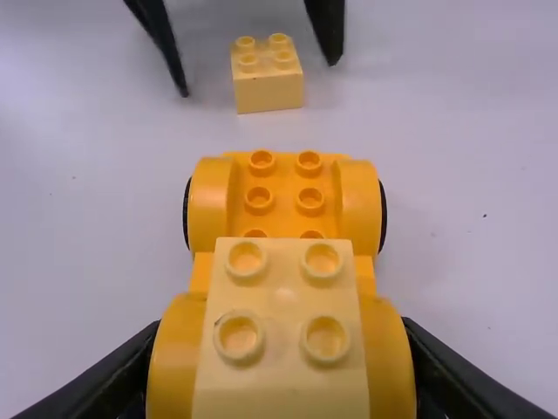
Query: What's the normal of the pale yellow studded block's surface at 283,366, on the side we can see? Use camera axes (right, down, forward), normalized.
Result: x=0.01, y=-0.60, z=-0.80
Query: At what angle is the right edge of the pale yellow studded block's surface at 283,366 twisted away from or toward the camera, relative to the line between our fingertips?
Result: 1° away from the camera.
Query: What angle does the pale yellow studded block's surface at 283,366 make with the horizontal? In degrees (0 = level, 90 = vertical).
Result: 2°.
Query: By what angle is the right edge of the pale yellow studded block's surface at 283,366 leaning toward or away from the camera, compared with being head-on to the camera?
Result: 1° away from the camera.
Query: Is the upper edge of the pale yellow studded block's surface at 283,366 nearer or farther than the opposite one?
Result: Farther.
